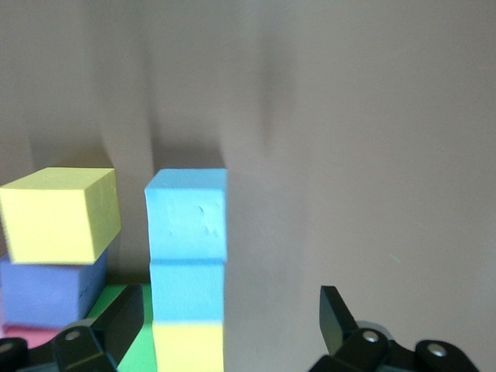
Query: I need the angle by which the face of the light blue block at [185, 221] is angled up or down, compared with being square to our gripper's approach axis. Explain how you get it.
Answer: Normal (right, down, forward): (0.08, 0.27, -0.96)
Fingers: (0.01, -0.08, 1.00)
Result: 12° down
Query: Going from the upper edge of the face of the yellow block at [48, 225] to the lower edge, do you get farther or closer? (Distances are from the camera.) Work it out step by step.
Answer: Normal (right, down, forward): (0.11, 0.26, -0.96)
Result: farther
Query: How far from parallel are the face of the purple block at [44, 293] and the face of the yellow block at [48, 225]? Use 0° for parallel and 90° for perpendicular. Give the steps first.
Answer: Normal (right, down, forward): (0.07, 0.27, -0.96)
Other normal: (0.11, 0.26, -0.96)
Result: 2°
